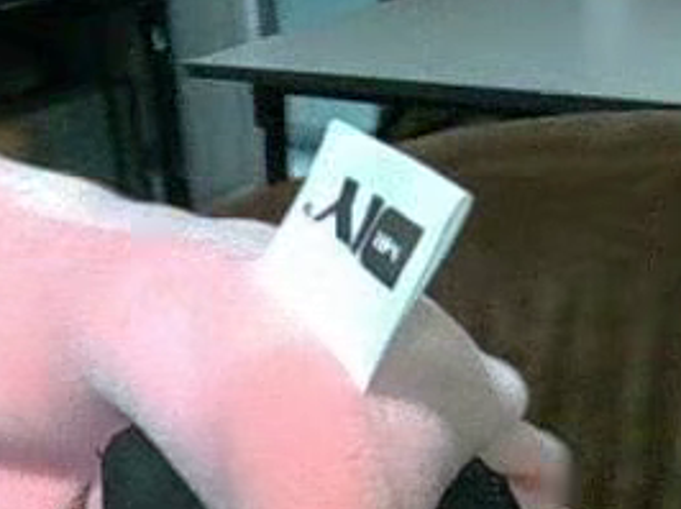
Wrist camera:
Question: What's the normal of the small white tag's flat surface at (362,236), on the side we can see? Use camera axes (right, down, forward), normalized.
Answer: (-0.70, -0.36, -0.62)

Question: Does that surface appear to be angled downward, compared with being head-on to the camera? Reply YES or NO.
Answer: NO

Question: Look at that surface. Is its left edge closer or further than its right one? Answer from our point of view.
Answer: Further.

